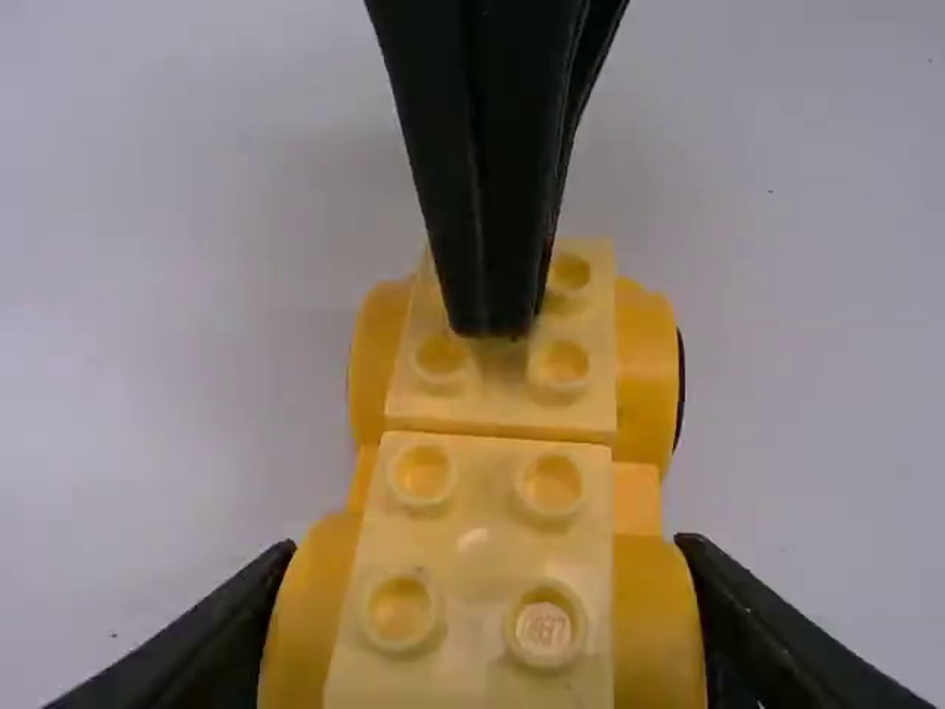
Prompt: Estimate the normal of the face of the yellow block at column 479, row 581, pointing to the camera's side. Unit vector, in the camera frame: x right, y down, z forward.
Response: [-0.11, -0.55, -0.83]

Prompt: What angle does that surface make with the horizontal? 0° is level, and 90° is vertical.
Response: 2°

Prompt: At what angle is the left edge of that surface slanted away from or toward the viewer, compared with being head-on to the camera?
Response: 6° away

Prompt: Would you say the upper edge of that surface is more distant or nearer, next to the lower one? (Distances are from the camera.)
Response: more distant

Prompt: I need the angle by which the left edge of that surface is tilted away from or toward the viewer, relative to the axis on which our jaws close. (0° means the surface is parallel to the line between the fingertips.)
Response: 5° away

